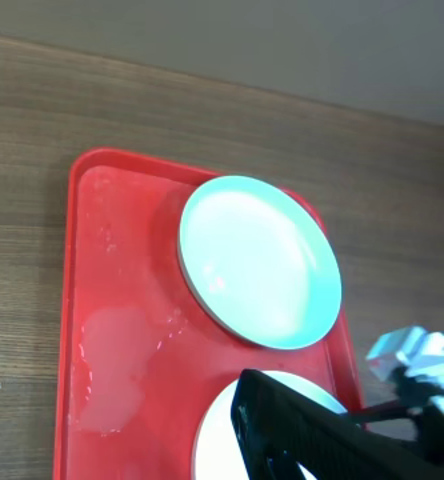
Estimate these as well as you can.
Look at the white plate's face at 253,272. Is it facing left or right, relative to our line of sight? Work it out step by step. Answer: Normal (right, down, forward): [0.59, -0.37, -0.72]
Result: right
